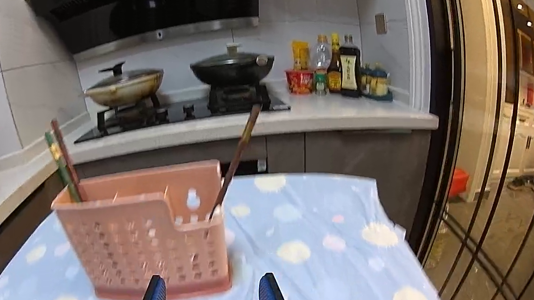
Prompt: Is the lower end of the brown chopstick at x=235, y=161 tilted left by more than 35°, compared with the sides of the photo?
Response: No.

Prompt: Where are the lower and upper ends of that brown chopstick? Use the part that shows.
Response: x=211, y=218 and x=258, y=105

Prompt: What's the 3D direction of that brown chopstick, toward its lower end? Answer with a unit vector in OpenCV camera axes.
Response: (-0.39, 0.92, -0.05)

